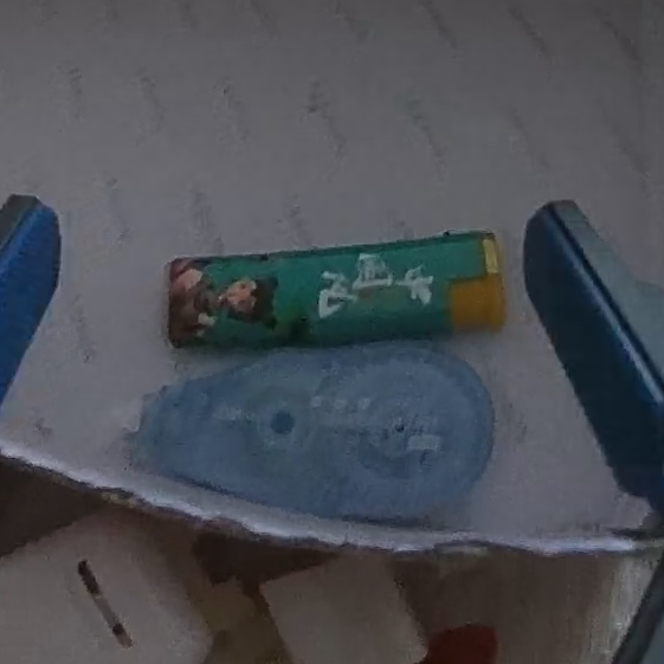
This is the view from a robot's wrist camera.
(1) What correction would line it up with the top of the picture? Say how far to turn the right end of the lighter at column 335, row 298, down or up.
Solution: turn it down by 4°
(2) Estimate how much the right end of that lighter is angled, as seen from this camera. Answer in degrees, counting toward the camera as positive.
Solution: 7
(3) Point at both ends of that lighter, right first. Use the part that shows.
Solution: column 504, row 281 and column 165, row 305
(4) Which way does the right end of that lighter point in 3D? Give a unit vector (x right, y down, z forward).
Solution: x=0.99, y=-0.06, z=-0.13
